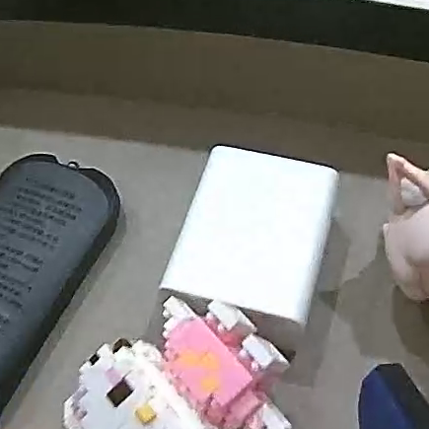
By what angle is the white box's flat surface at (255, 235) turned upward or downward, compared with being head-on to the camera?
Up by 31 deg.
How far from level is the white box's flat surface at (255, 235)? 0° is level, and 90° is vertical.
0 deg.
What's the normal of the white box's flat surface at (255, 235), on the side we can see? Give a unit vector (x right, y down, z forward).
[-0.07, -0.54, -0.84]
